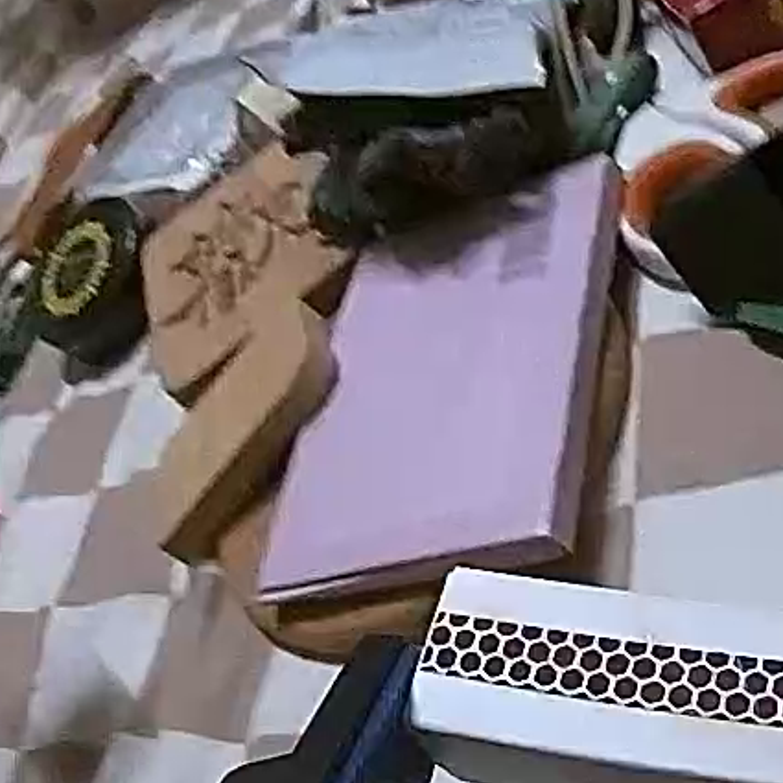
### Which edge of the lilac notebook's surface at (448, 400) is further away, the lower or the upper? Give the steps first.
Normal (right, down, forward): [-0.57, -0.60, -0.57]
Result: the upper edge

